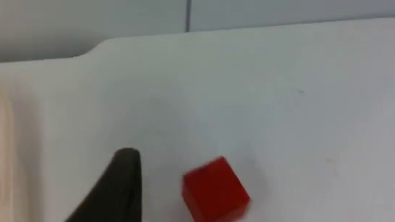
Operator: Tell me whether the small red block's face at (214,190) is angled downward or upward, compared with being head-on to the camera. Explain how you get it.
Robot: Normal (right, down, forward): x=0.03, y=-0.54, z=-0.84
Result: Up
